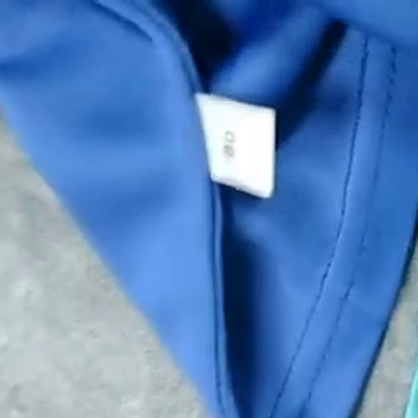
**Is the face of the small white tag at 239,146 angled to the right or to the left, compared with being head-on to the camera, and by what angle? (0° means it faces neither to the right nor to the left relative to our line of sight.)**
Left by 41 degrees.

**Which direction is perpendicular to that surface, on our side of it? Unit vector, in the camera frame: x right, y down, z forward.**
x=-0.68, y=0.15, z=-0.72

